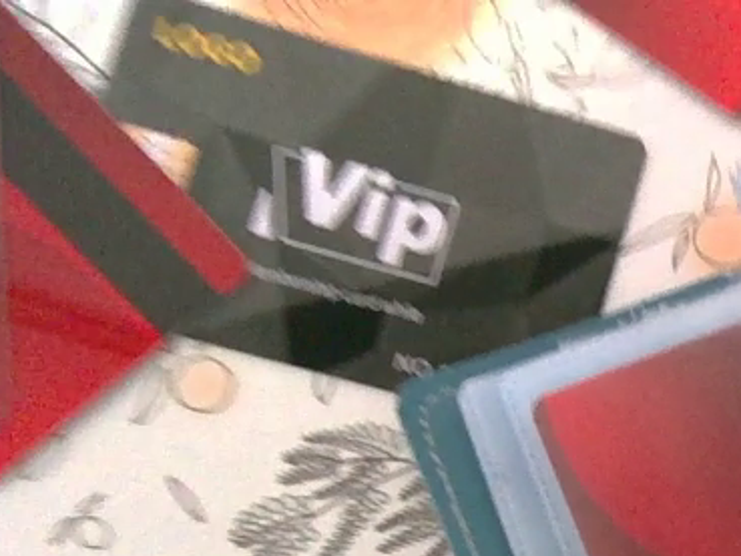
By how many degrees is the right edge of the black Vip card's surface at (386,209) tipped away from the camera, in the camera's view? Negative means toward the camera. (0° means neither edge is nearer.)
-17
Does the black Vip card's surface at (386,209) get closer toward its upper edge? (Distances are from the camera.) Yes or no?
No
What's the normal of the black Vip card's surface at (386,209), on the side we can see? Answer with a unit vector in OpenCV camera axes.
x=-0.29, y=-0.26, z=-0.92
